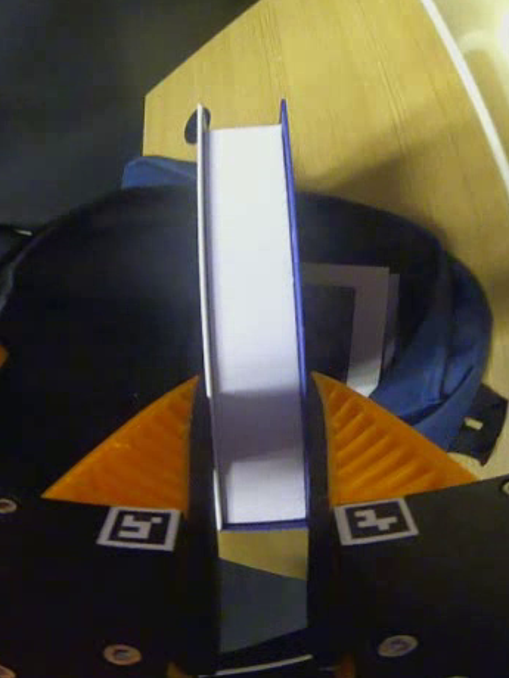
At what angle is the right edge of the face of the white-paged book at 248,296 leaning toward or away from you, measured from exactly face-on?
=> 1 degree toward
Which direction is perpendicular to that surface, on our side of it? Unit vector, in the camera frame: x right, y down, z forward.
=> [0.00, 0.04, -1.00]
